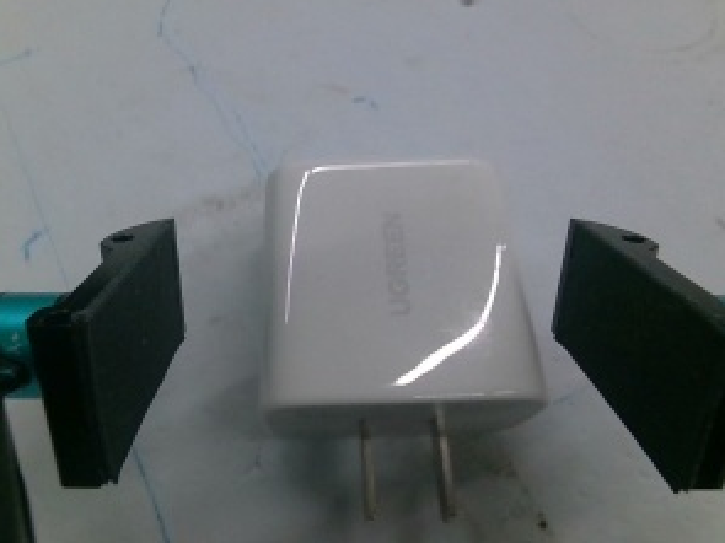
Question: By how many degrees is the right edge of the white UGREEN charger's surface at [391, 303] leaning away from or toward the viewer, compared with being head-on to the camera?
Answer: 7 degrees away

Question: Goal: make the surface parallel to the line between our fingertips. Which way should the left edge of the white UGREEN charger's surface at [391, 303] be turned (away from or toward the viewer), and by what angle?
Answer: 0 degrees

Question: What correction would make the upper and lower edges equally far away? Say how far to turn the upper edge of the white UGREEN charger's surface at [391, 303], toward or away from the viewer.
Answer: turn it 23 degrees toward the viewer

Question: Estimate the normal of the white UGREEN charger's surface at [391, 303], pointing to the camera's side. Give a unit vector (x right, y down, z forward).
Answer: (0.06, -0.45, -0.89)

